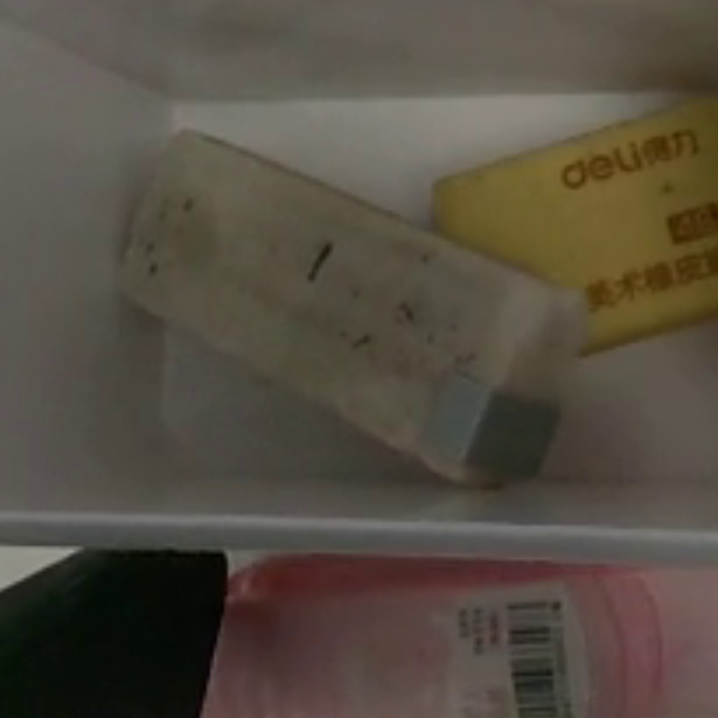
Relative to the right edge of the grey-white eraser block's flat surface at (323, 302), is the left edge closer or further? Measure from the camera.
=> further
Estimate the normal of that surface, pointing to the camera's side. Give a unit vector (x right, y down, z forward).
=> x=-0.61, y=-0.16, z=-0.78
